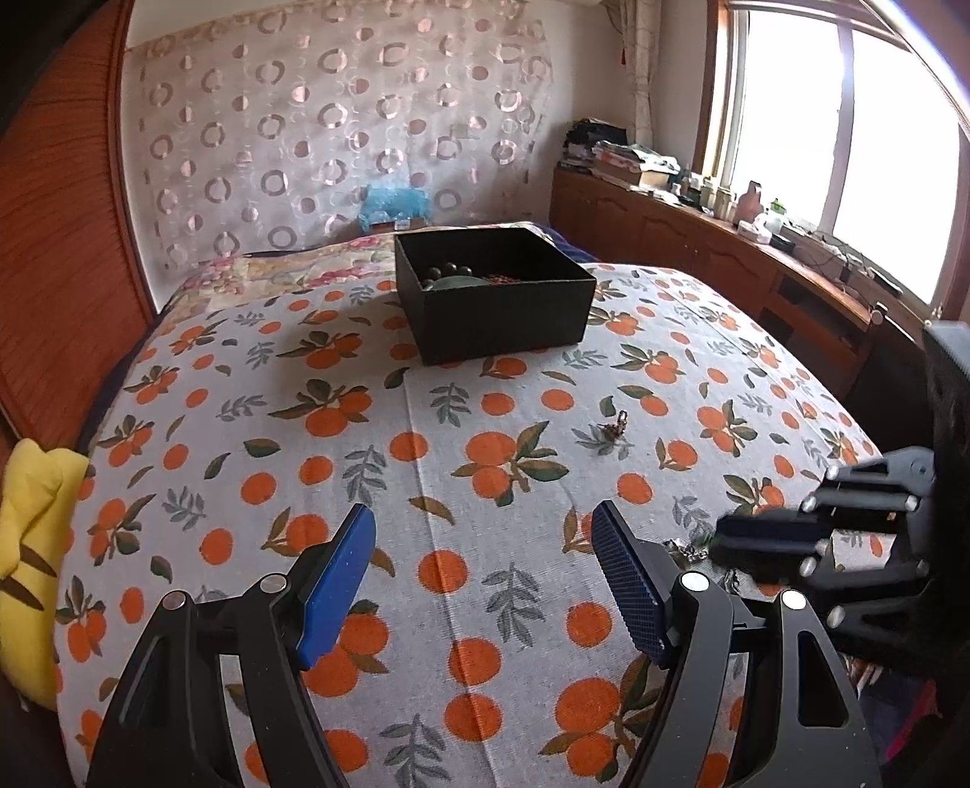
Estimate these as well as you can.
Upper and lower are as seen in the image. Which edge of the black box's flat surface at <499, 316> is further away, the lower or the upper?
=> The lower edge.
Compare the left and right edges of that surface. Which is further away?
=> The right edge.
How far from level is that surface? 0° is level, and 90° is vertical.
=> 90 degrees.
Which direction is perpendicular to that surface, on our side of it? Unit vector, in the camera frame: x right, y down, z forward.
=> (0.33, 0.64, -0.69)
